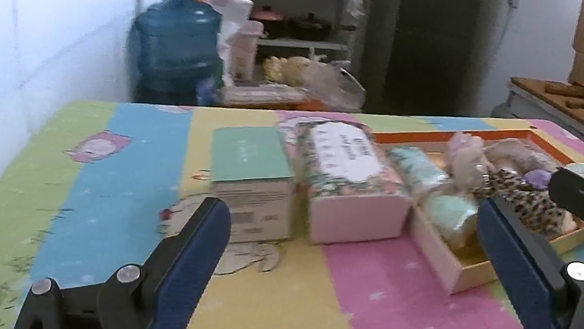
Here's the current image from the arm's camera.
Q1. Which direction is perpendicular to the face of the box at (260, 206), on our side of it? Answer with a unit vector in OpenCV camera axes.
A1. (0.18, 0.49, -0.85)

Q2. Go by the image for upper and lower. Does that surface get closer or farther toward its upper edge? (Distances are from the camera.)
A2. Closer

